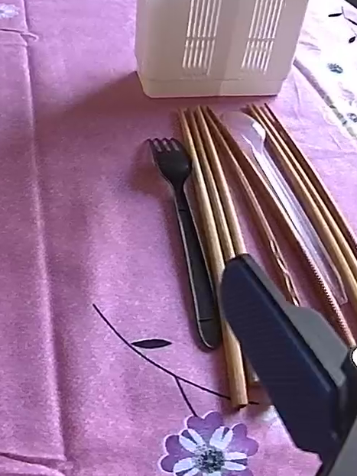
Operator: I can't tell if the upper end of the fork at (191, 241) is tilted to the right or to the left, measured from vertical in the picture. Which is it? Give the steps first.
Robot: Ends: upper (166, 134); lower (212, 349)
Result: to the left
